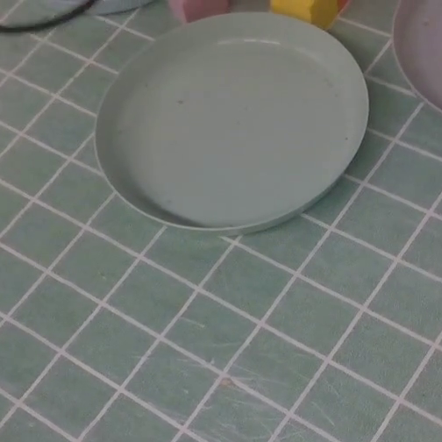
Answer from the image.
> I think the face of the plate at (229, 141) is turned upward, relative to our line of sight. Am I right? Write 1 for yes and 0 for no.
1
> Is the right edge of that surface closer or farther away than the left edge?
Closer
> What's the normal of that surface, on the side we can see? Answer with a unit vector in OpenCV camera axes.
[-0.20, -0.57, -0.79]
